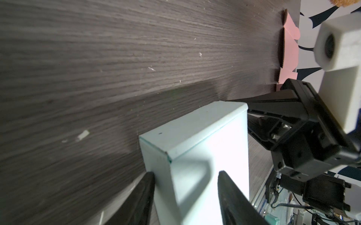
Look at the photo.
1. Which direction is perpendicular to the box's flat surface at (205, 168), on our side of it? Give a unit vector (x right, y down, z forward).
x=0.63, y=0.10, z=-0.77
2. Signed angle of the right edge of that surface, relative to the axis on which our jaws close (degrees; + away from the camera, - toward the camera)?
40
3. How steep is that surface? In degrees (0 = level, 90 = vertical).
2 degrees.
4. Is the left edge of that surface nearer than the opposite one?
Yes.
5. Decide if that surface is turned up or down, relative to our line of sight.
Down.
